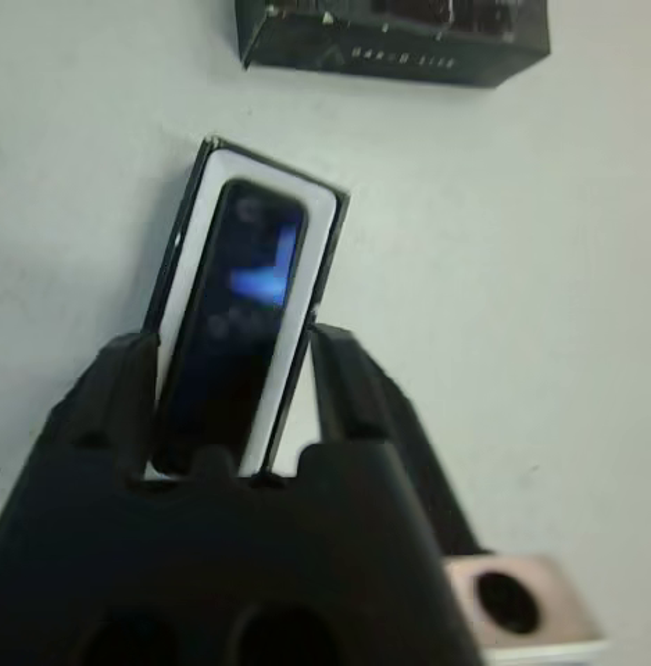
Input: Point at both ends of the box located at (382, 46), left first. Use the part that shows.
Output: (235, 39) and (547, 59)
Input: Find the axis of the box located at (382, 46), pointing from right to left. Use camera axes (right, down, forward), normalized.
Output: [-0.90, 0.09, -0.42]
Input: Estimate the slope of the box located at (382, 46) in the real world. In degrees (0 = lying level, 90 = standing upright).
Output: 4 deg
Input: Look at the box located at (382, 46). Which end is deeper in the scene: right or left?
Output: right
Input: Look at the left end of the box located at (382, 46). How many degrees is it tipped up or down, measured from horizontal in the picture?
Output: 4 deg up
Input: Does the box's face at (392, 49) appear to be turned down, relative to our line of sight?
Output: yep
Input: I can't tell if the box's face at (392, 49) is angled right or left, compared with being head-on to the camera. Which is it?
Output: right
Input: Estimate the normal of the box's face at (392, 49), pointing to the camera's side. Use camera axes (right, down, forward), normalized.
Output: [0.08, 1.00, 0.03]
